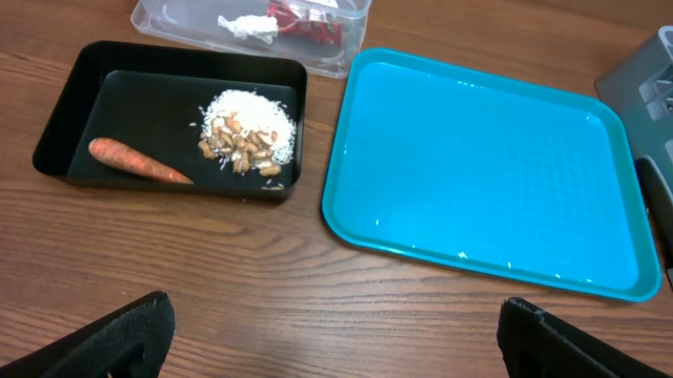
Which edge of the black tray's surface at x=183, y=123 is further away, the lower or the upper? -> upper
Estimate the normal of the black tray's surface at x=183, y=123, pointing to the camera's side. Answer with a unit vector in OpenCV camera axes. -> x=0.12, y=-0.43, z=-0.90
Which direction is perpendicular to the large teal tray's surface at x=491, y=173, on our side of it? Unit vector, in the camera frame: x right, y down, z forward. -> x=0.13, y=-0.42, z=-0.90
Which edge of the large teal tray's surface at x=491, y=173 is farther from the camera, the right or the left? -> right
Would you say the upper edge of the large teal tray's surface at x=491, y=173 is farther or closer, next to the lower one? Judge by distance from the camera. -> farther
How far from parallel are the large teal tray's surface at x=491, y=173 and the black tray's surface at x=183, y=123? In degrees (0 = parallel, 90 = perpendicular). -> 1°
